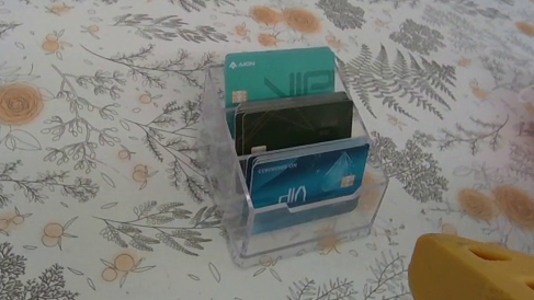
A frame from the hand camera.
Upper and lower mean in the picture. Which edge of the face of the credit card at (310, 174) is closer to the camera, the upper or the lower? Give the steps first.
Normal (right, down, forward): x=0.49, y=0.46, z=-0.74
Result: Upper.

